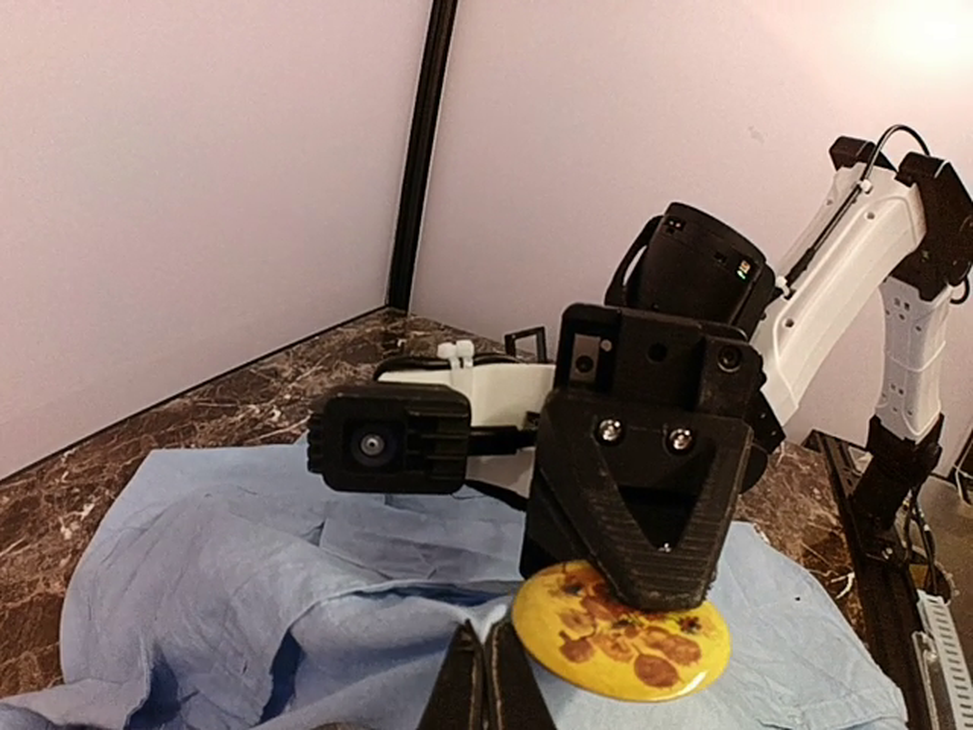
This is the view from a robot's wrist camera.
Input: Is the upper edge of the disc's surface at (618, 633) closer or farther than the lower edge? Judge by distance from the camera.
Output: Farther.
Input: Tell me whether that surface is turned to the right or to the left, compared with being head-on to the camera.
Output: Right.
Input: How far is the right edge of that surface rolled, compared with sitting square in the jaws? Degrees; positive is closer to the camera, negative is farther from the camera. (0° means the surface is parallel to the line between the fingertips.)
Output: -7
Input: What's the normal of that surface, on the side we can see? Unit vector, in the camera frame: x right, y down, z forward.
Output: (0.11, -0.97, -0.21)
